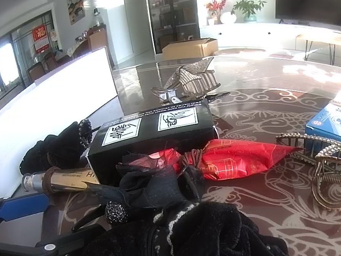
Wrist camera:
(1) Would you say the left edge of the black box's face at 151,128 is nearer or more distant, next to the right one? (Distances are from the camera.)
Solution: more distant
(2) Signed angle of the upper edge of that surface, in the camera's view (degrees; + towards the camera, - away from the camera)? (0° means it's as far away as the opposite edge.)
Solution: -58
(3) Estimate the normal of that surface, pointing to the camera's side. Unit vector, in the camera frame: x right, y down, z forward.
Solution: x=-0.17, y=-0.83, z=-0.53
